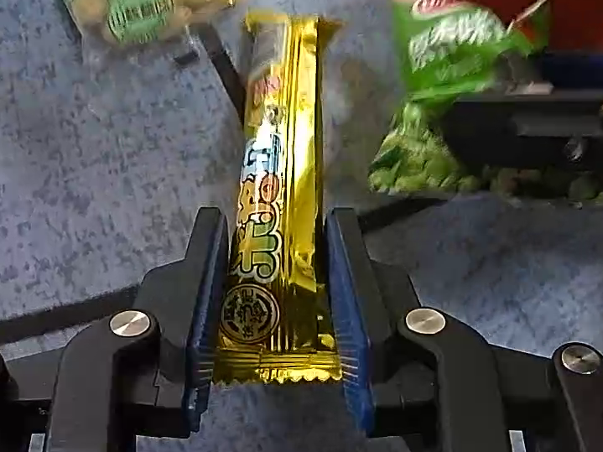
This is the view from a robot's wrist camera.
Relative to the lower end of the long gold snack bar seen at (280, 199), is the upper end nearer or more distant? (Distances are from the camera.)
more distant
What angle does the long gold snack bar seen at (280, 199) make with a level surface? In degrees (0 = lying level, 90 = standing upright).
1°
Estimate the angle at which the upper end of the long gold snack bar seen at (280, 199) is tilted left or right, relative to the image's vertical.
2° right
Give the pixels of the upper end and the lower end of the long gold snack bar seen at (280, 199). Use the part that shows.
(285, 13) and (274, 384)
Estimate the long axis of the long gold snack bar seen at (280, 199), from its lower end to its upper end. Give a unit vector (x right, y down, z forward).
(0.00, -0.90, 0.43)
